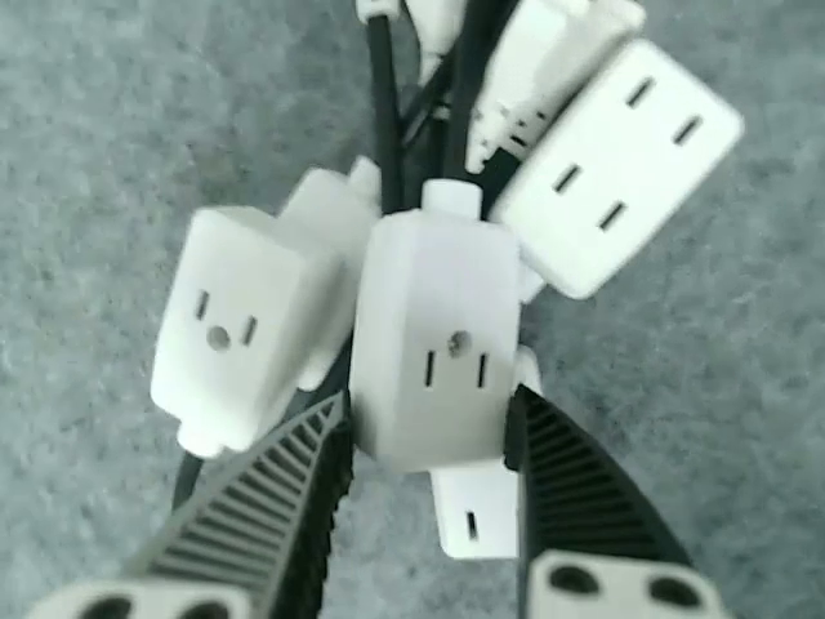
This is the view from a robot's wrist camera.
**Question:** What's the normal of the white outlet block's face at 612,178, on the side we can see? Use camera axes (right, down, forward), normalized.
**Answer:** (-0.24, 0.19, -0.95)

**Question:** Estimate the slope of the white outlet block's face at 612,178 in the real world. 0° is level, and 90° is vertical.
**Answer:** 1°

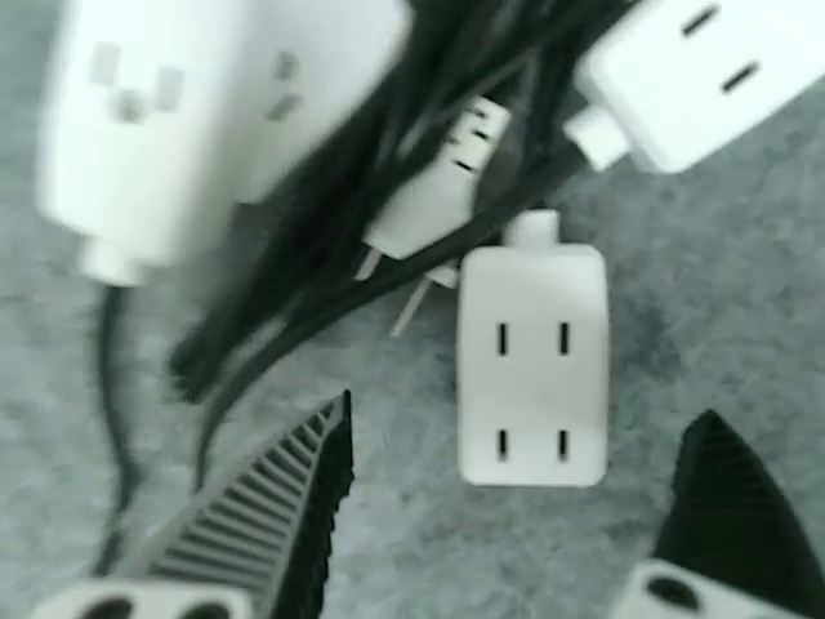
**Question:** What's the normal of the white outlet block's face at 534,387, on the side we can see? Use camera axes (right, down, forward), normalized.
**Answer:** (-0.13, 0.10, -0.99)

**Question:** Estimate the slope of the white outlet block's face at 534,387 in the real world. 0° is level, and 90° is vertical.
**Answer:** 8°

